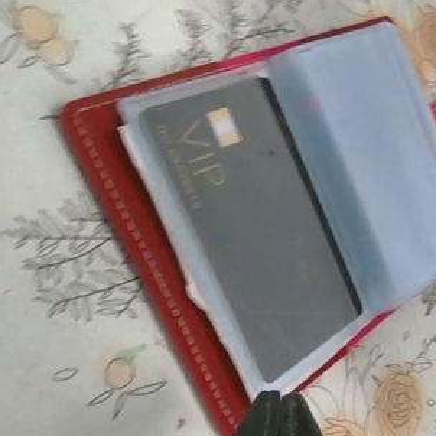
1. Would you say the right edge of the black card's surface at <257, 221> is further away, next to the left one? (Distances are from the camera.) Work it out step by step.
Normal (right, down, forward): (0.57, -0.25, -0.78)
Result: Yes
